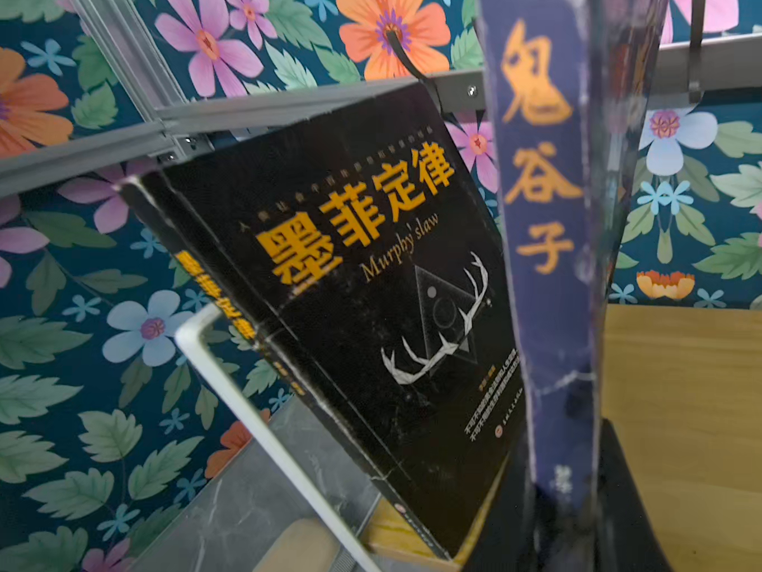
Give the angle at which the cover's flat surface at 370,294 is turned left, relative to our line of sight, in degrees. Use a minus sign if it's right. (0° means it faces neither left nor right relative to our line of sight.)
-30
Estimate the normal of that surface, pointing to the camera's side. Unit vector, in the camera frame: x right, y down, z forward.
x=0.52, y=-0.10, z=-0.85
